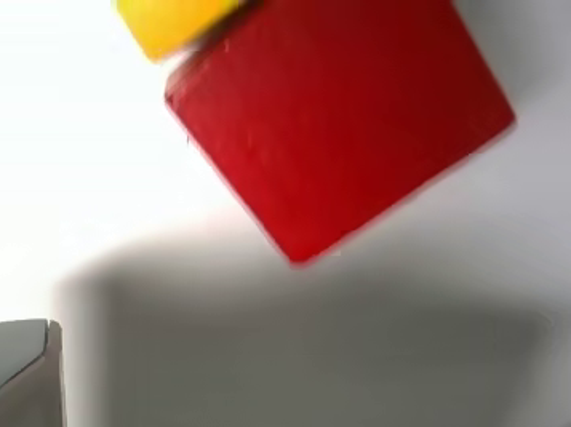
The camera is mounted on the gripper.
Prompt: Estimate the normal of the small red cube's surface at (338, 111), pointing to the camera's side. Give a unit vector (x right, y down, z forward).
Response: x=0.12, y=0.29, z=-0.95

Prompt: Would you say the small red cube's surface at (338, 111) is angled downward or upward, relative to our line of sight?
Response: Down.

